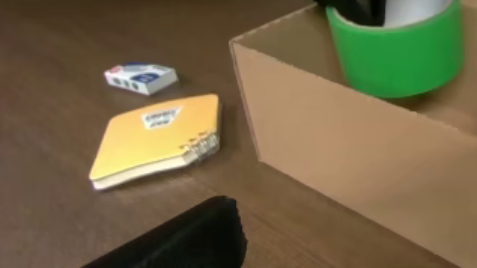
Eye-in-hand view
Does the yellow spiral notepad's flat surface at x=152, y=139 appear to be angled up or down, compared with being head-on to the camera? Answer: Up
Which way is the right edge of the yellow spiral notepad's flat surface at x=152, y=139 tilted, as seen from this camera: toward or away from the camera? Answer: Toward
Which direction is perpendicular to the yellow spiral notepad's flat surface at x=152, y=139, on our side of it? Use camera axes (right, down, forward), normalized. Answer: (-0.27, -0.78, -0.57)
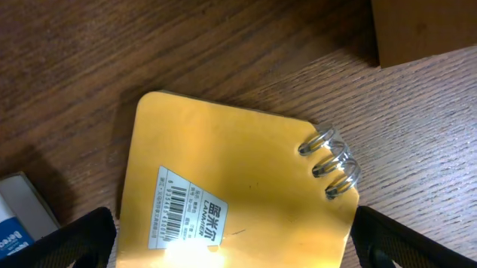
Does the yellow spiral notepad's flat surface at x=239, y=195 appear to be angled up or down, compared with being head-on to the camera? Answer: Down
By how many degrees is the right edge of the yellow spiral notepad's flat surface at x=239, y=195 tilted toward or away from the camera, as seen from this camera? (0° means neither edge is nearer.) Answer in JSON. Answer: {"direction": "toward", "degrees": 3}
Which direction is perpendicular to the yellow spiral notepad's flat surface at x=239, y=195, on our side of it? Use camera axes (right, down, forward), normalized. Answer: (-0.05, 0.08, -1.00)
